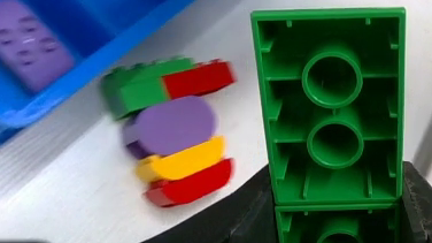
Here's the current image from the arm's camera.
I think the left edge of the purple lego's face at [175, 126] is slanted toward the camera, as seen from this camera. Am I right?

yep

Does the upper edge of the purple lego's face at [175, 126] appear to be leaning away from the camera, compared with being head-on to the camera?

yep

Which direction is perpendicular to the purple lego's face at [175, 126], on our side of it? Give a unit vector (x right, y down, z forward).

x=0.46, y=-0.22, z=-0.86

